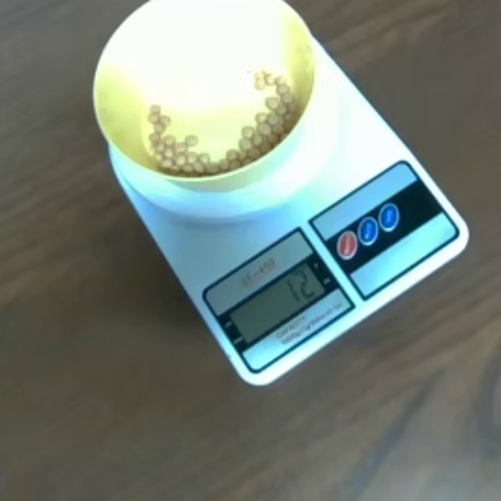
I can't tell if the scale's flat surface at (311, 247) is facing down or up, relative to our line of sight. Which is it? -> Up
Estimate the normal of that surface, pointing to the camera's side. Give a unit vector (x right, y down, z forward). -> x=-0.10, y=-0.23, z=-0.97
